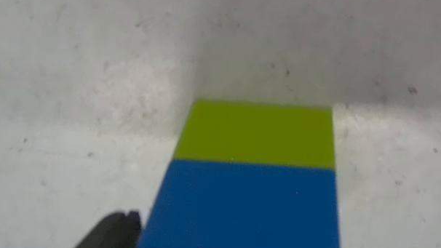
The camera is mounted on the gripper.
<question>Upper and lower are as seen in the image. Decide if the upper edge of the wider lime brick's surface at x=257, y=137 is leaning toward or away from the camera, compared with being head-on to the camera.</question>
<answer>away</answer>
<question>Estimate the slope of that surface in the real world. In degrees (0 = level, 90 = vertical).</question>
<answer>89°</answer>
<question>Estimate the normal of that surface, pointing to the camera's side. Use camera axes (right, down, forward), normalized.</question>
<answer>[0.01, -0.81, -0.59]</answer>
